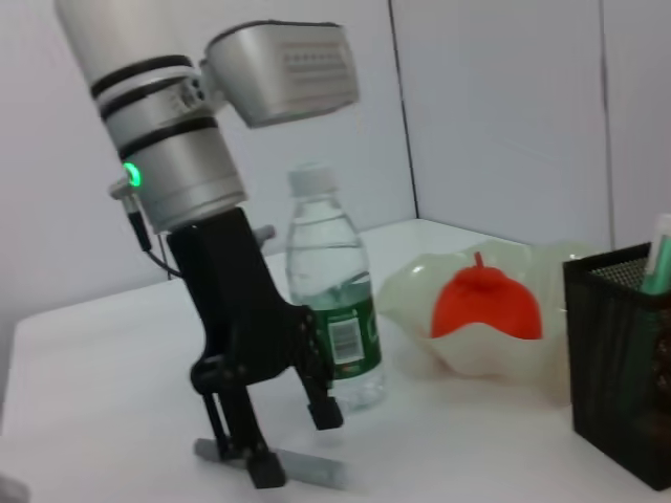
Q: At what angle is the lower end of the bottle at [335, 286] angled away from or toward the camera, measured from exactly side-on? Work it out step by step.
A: Ends: lower [370, 405]; upper [301, 169]
Axis, upper to lower (right, down, forward): [0.28, 0.95, 0.12]
Result: 10° away
